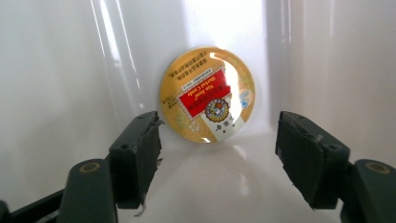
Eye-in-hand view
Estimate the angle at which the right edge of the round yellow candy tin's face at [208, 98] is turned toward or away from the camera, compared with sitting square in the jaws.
6° away
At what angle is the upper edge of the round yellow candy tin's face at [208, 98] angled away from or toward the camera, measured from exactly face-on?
9° toward
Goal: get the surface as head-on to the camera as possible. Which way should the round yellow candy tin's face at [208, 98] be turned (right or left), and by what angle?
Turn it 8° left
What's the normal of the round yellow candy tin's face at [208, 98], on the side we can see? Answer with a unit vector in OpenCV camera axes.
x=0.10, y=0.22, z=-0.97
